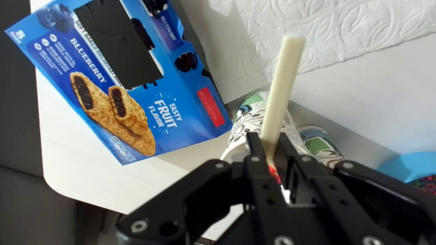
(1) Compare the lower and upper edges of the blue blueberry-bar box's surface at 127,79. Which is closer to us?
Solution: Upper.
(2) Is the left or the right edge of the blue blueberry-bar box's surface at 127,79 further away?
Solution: Left.
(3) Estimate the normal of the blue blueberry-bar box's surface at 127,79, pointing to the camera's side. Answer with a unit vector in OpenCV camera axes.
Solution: x=-0.08, y=0.57, z=-0.82
